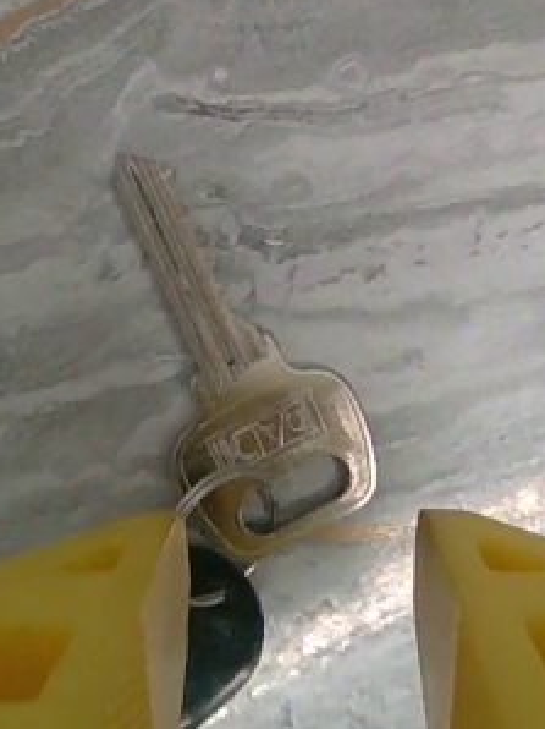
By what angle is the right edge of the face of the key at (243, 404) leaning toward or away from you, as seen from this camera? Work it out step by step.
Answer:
Normal (right, down, forward): [0.11, 0.16, -0.98]
Result: 5° away
